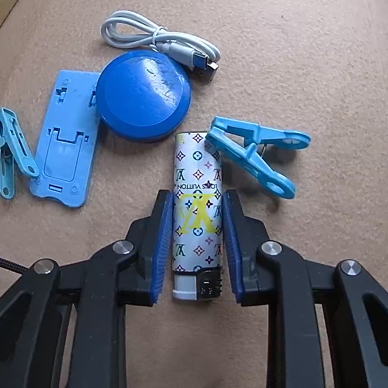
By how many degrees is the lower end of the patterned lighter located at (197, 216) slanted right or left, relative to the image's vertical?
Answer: 1 degree left.
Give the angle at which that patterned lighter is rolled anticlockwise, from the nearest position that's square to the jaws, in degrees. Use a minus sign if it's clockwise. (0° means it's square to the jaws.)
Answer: -1
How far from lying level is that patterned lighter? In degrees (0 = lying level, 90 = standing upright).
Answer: 2 degrees.
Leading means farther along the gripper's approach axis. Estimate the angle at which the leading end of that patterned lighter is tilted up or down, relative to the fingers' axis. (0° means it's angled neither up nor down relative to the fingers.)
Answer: 58 degrees up.
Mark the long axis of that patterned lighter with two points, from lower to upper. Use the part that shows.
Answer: (196, 299) and (198, 132)
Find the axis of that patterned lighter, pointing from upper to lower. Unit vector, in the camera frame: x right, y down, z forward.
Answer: [-0.02, 1.00, -0.06]
